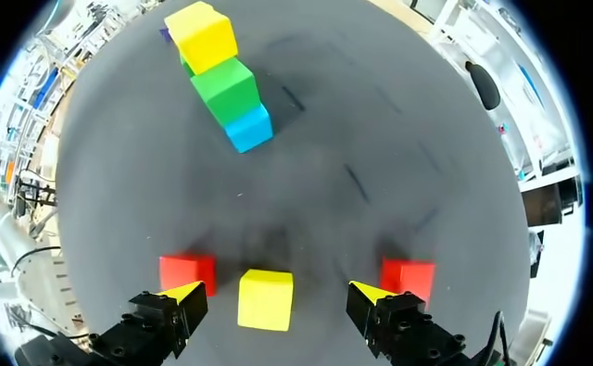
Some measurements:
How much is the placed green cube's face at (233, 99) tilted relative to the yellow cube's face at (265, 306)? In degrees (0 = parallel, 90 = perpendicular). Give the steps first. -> Normal (right, down, forward): [0.52, 0.80, -0.31]
Other normal: [0.02, -0.25, -0.97]
Result: 84 degrees
